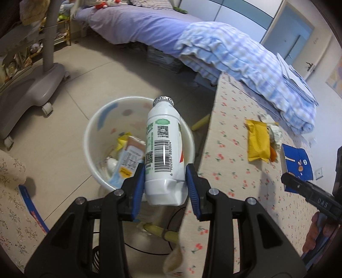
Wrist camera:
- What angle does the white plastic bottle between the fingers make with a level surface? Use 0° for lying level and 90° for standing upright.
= 3 degrees.
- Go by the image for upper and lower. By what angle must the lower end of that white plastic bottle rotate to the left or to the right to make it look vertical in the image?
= Turn it 1 degree left.
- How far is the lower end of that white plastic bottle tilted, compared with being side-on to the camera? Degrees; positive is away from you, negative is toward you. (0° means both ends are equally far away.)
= -26
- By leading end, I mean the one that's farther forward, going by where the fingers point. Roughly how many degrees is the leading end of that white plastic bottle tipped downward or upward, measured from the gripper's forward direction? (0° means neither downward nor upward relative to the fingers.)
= 46 degrees up.
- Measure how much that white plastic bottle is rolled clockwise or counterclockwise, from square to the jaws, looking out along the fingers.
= 1 degree CCW.
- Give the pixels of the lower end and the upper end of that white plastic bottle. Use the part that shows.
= (165, 206) and (163, 96)
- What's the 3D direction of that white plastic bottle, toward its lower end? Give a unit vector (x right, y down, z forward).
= x=0.04, y=0.89, z=-0.45
